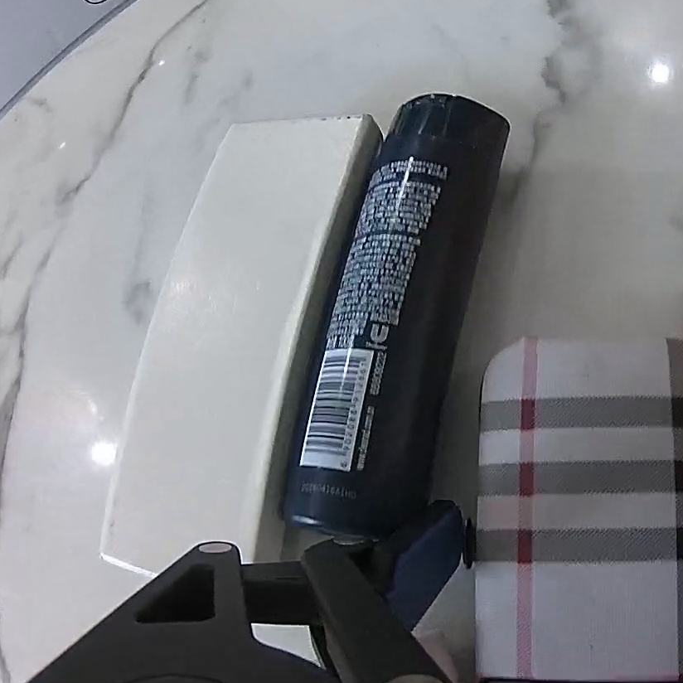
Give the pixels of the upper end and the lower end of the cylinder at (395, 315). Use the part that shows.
(458, 96) and (351, 539)
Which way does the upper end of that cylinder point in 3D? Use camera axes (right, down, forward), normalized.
x=0.24, y=-0.92, z=0.31
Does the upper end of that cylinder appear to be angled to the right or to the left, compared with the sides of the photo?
right
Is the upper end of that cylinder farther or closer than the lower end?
farther
